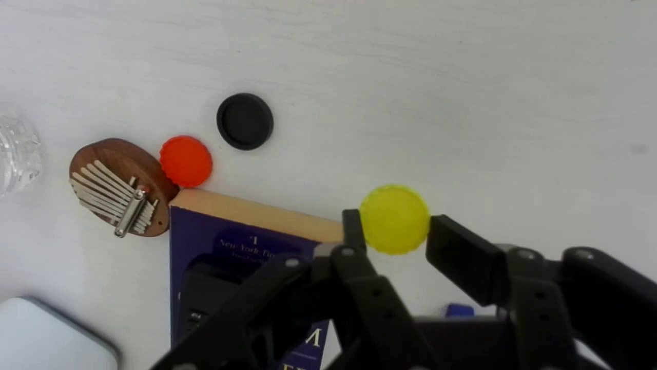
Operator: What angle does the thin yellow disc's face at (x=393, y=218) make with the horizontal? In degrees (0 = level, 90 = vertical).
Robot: 17°
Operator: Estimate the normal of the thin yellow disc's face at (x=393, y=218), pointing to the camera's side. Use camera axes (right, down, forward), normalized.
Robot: x=-0.11, y=0.06, z=-0.99
